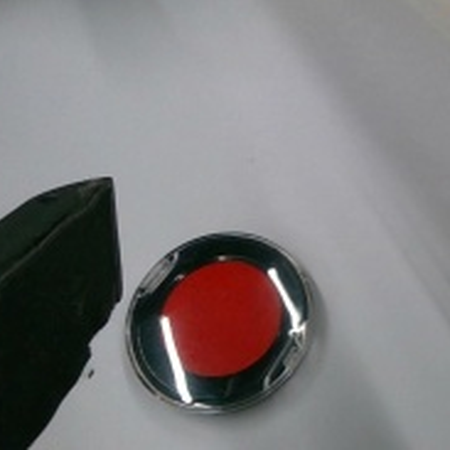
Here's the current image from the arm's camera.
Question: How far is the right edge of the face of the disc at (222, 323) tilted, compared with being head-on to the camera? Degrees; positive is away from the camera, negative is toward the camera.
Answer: -11

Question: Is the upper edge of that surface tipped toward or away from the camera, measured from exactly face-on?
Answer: away

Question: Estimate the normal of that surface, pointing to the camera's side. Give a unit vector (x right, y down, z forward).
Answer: x=-0.16, y=-0.52, z=-0.84

